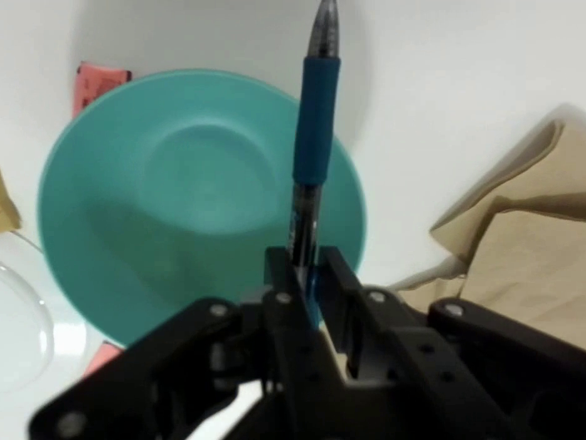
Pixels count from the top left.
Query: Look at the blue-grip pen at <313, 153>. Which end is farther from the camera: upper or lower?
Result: The lower end.
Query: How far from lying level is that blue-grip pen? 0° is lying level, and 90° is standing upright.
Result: 6°.
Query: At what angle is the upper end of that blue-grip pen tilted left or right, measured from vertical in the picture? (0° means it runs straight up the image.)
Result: Right by 7°.
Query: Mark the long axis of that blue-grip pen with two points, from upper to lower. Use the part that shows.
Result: <332, 0> and <297, 289>
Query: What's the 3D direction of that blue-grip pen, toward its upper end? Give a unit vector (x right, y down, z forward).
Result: [0.10, -0.95, -0.29]
